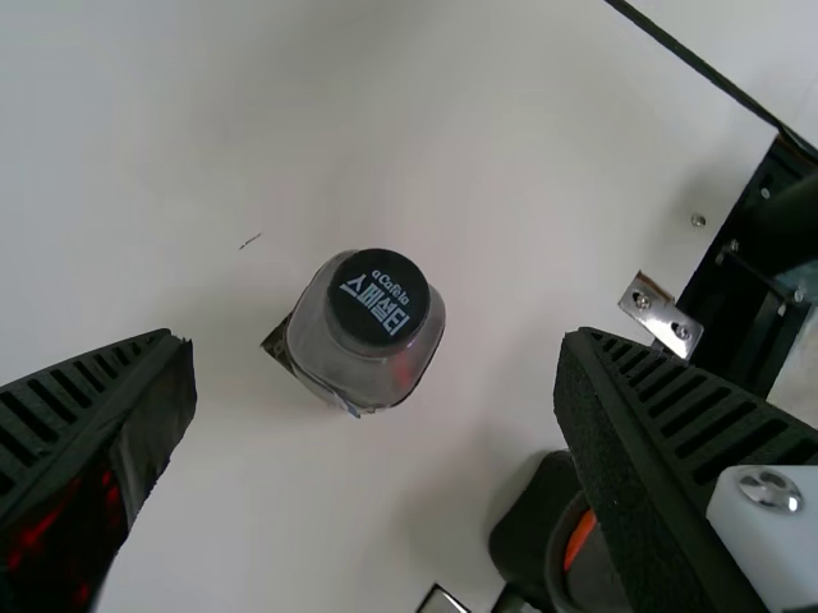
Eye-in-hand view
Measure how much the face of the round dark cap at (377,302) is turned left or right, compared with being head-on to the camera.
right by 6 degrees
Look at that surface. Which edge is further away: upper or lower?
upper
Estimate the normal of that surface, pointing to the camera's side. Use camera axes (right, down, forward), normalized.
(0.16, -0.24, -0.96)
